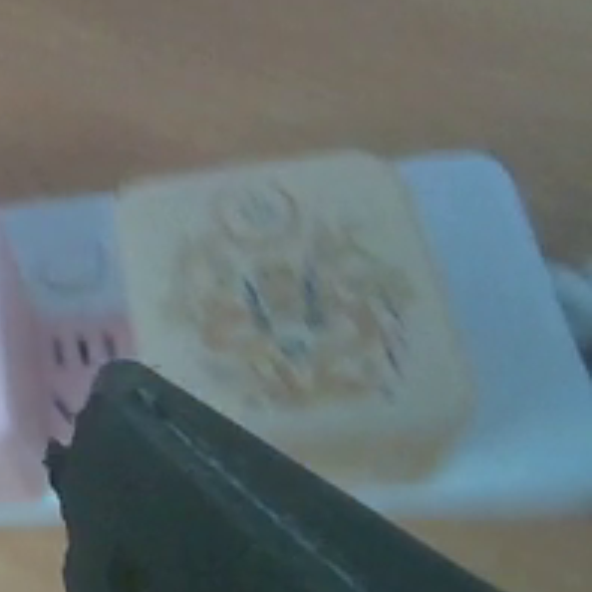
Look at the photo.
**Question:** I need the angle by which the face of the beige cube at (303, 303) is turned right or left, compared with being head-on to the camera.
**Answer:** 3 deg right

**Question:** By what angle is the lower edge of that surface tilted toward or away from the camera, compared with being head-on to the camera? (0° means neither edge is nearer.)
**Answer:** 19 deg toward the camera

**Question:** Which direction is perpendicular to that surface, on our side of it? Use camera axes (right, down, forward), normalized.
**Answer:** [0.05, -0.32, -0.95]

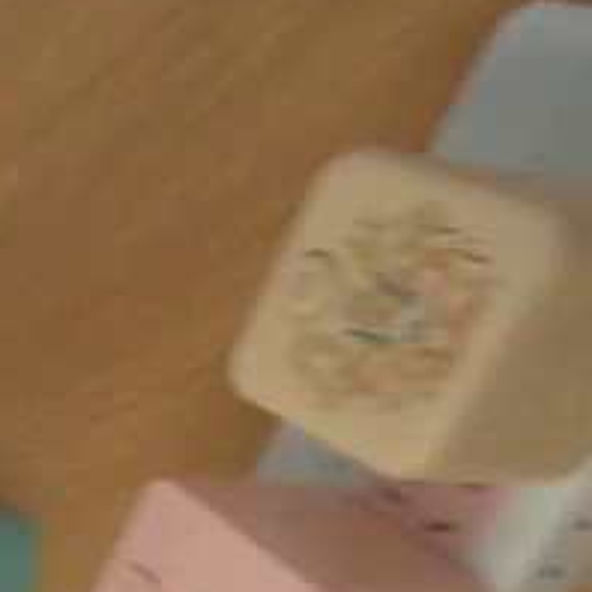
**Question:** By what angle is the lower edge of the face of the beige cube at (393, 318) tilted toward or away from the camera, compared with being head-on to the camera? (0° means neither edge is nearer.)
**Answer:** 7 deg toward the camera

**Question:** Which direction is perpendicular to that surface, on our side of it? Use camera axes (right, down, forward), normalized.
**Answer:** [-0.61, -0.11, -0.78]

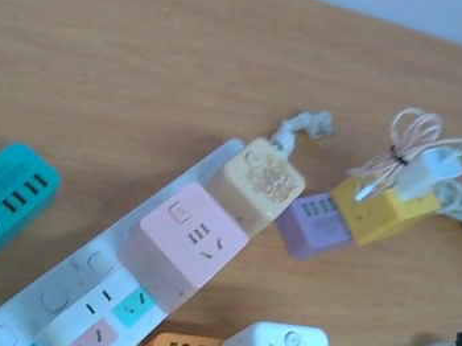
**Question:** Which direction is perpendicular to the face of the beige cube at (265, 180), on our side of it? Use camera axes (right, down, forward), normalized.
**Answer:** [0.43, -0.47, -0.77]

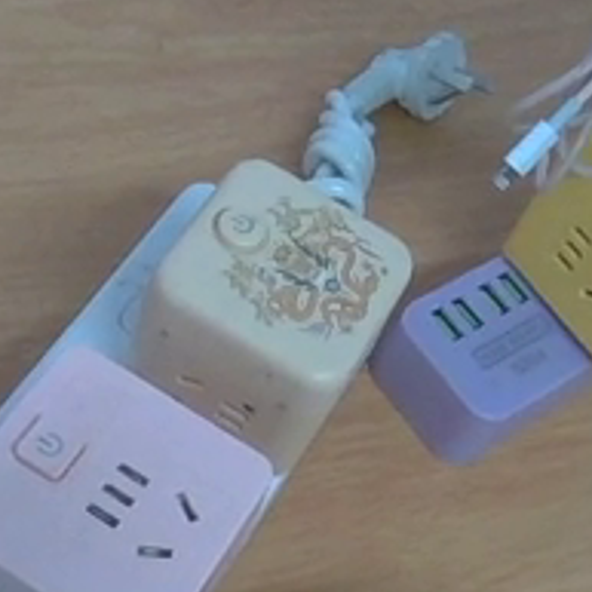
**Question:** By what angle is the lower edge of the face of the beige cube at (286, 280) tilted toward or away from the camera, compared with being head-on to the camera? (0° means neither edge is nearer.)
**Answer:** 35 deg toward the camera

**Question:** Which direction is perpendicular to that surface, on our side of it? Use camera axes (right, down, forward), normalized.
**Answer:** [0.28, -0.55, -0.79]

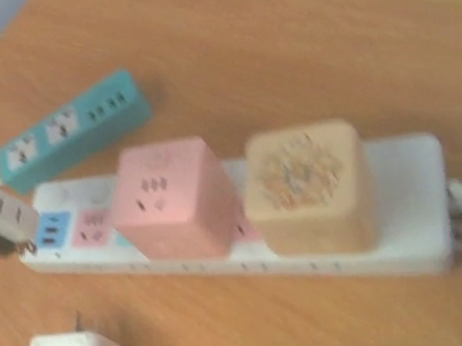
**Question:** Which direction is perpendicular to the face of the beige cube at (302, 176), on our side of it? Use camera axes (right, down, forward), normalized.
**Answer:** [-0.31, -0.48, -0.82]

